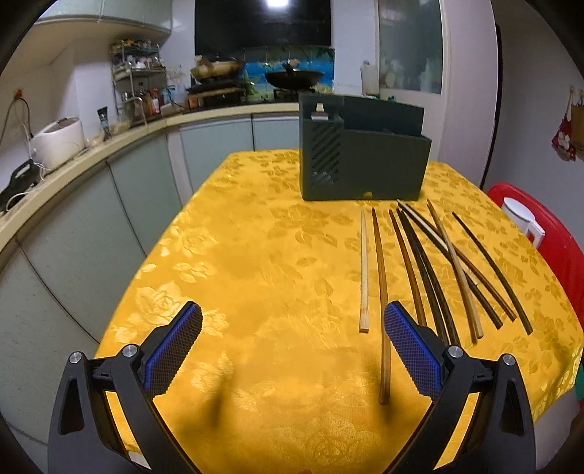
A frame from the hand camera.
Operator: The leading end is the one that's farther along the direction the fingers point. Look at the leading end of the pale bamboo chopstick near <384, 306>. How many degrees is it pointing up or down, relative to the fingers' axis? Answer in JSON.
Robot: {"direction": "up", "degrees": 24}
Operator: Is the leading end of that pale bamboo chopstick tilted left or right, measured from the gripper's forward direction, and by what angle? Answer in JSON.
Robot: {"direction": "right", "degrees": 14}
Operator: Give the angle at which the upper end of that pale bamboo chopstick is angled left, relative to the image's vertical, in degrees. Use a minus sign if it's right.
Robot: 3
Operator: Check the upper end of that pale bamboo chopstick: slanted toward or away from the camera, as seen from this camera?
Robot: away
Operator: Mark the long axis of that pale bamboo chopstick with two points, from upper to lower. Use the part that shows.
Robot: <372, 208> and <383, 404>
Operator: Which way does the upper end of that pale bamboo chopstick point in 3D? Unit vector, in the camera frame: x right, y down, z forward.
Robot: x=0.21, y=-0.60, z=0.77
